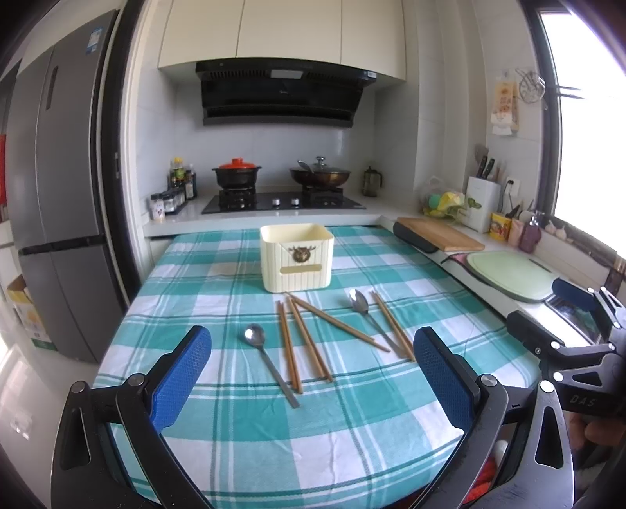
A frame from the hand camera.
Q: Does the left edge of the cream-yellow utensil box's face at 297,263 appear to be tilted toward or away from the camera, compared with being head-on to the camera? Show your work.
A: Normal (right, down, forward): [0.27, 0.42, -0.87]
Result: toward the camera
